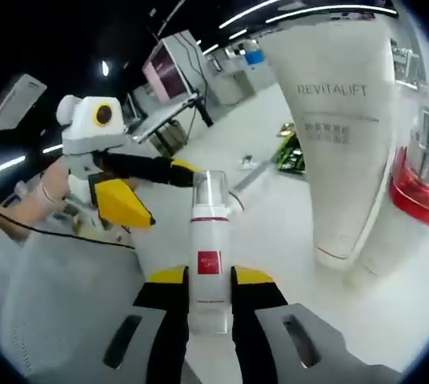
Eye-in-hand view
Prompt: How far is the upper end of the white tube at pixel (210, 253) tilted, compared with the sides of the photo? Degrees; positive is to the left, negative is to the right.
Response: 0

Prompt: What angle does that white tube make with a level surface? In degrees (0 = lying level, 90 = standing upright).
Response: 24 deg

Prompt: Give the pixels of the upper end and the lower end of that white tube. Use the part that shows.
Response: (210, 171) and (211, 334)

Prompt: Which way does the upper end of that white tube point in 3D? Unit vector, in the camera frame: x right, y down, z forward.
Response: [-0.01, -0.92, 0.38]

